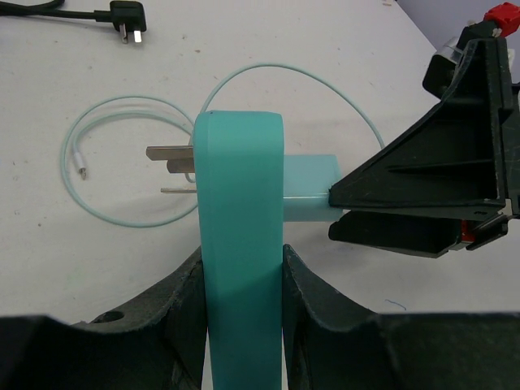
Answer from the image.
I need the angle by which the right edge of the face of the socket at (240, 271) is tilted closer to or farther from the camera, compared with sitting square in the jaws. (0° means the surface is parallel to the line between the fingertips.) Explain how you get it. Normal (right, down, forward): (0.09, 0.30, -0.95)
Line between the fingertips: (1.00, 0.00, 0.00)
Result: 5 degrees farther
